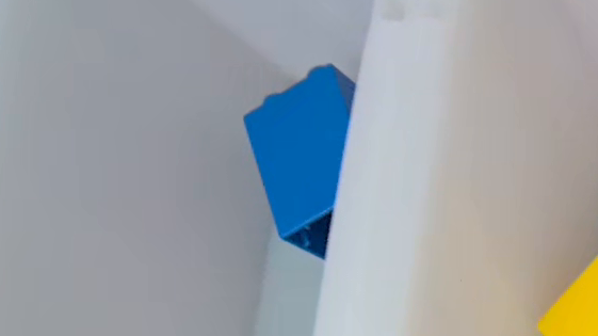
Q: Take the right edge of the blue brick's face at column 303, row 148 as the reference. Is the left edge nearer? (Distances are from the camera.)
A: No.
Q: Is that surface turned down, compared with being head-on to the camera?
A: No.
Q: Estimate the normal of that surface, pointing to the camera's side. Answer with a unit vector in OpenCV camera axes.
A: [-0.65, -0.38, -0.66]
